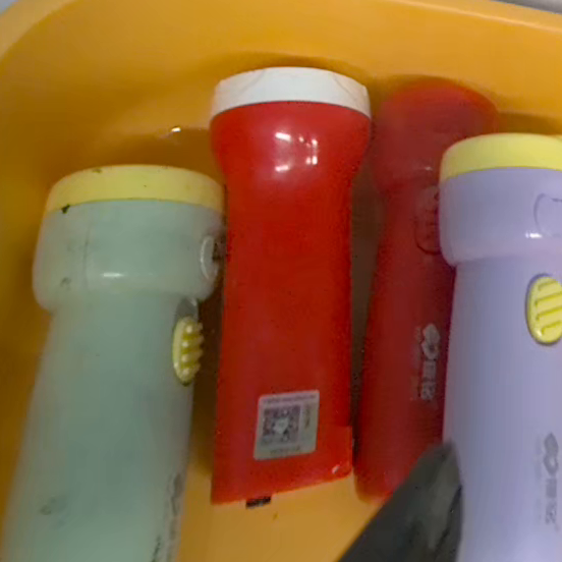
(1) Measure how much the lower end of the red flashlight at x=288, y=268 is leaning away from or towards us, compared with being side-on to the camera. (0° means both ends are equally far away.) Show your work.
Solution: Ends: lower x=279, y=495; upper x=297, y=67
Axis, upper to lower (right, down, forward): x=0.02, y=1.00, z=-0.09
Result: 6 deg towards
